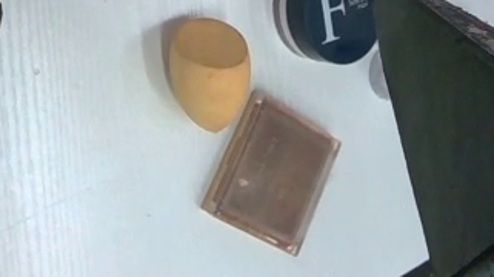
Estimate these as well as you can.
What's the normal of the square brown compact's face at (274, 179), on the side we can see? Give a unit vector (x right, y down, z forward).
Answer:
x=0.57, y=0.23, z=-0.79
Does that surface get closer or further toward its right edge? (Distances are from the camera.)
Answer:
Further
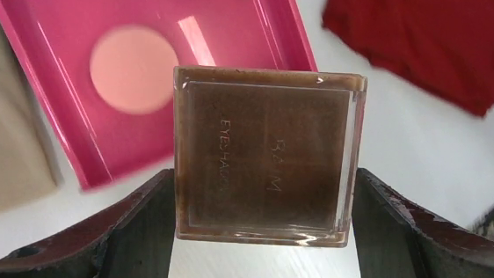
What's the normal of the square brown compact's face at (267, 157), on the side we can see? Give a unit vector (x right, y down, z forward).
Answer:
x=-0.04, y=0.28, z=-0.96
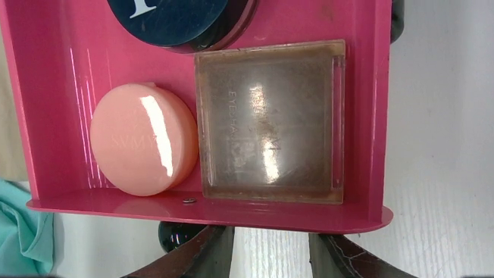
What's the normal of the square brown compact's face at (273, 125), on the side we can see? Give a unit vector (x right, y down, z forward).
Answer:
x=-0.35, y=0.10, z=-0.93
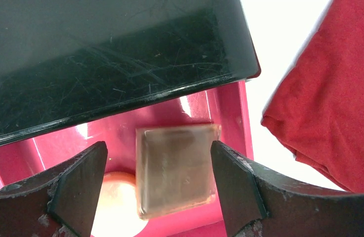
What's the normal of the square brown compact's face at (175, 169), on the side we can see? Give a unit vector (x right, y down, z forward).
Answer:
x=0.34, y=0.10, z=-0.94
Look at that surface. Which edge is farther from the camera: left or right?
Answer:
Right
